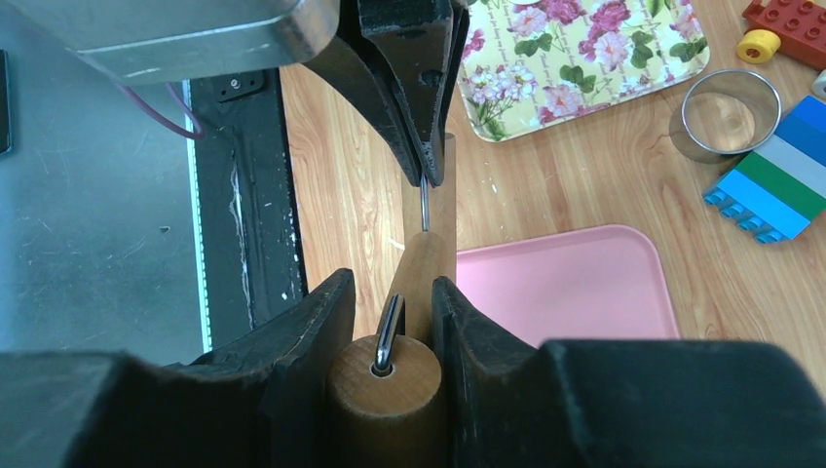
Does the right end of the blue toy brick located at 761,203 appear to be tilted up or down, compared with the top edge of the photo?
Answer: down
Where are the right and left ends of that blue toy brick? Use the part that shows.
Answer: 802,231 and 724,177
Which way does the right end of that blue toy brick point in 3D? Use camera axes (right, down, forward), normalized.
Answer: (0.68, 0.67, -0.28)
